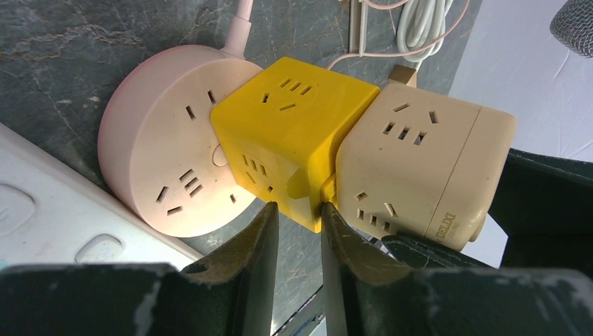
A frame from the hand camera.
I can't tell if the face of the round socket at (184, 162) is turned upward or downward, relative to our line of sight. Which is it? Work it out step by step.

Normal (right, down, forward): x=0.78, y=0.39, z=-0.50
Result: downward

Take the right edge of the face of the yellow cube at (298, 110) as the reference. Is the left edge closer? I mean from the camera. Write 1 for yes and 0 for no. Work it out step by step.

Normal (right, down, forward): x=-0.13, y=-0.60, z=-0.79
Result: 0

